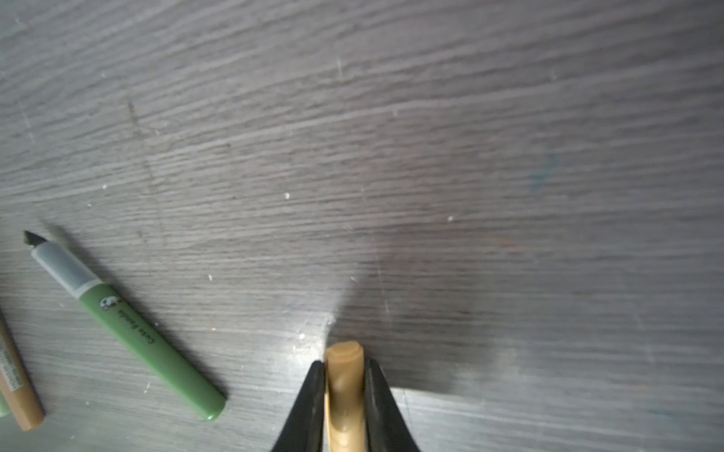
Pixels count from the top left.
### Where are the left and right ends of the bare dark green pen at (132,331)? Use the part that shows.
(25,230) and (220,413)

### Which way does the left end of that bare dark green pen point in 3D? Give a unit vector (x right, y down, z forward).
x=-0.77, y=-0.64, z=-0.02

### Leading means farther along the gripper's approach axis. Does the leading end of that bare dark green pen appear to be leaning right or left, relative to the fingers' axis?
Left.

